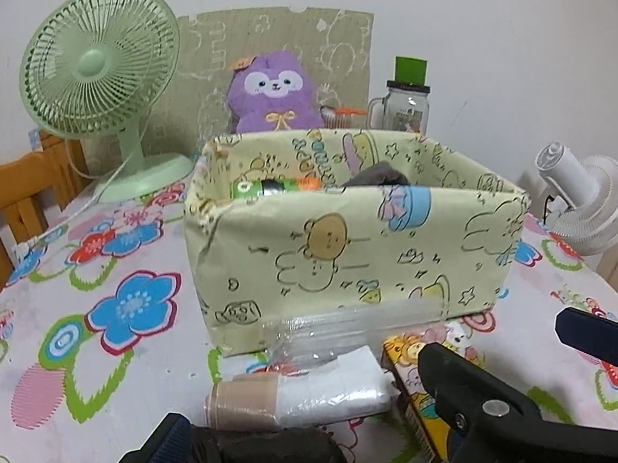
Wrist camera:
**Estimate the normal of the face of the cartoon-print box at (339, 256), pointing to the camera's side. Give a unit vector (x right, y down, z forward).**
x=0.23, y=0.51, z=-0.83

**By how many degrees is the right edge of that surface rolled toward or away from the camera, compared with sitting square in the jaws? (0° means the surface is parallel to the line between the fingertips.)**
14 degrees away

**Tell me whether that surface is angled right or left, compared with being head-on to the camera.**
right

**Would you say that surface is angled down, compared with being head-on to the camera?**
yes

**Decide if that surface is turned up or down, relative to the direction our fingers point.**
down

